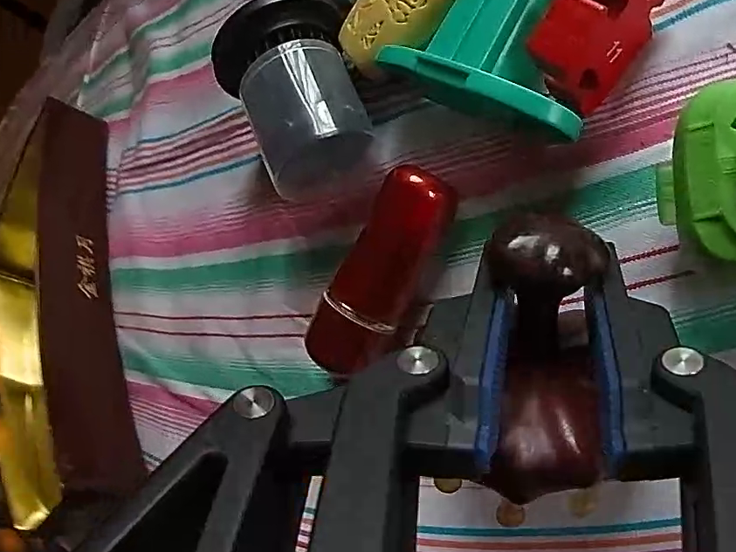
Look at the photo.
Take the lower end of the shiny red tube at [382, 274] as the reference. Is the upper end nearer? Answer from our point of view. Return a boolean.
True
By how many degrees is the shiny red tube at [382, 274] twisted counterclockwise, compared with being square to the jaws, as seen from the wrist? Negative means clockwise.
-30
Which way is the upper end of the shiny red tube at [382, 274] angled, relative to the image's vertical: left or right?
Right
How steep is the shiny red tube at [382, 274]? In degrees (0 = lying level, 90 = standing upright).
0 deg
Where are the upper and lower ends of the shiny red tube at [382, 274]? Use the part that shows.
[433, 174] and [333, 374]
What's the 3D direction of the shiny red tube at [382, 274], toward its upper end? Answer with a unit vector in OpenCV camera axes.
(0.44, -0.86, -0.25)
